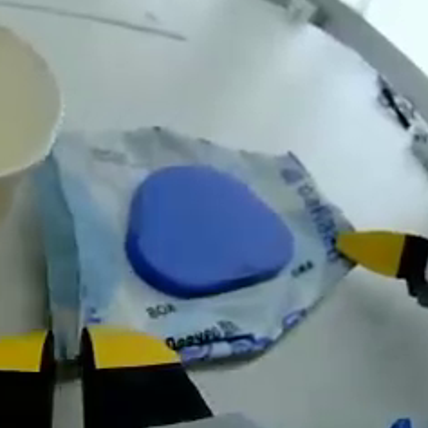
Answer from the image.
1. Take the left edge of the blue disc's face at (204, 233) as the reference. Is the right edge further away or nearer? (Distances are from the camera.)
Further away.
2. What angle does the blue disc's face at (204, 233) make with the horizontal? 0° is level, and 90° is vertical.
2 degrees.
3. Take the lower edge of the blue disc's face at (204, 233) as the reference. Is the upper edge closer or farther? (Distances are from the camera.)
Farther.
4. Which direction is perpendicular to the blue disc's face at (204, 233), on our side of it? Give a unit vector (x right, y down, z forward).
[0.55, -0.58, -0.60]
